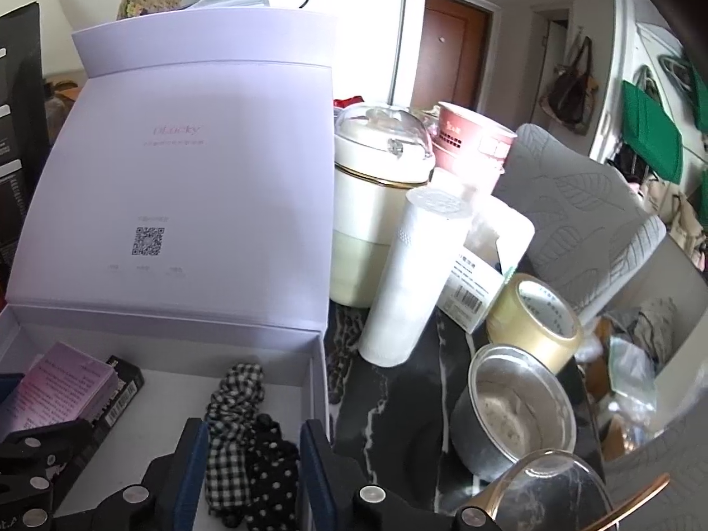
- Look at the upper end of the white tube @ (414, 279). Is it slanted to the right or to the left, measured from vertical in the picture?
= To the right
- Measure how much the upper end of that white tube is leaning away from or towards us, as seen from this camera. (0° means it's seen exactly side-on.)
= Towards us by 35 deg
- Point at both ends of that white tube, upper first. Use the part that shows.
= (446, 192) and (375, 365)
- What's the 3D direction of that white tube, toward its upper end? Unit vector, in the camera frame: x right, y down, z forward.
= (0.23, -0.80, -0.55)
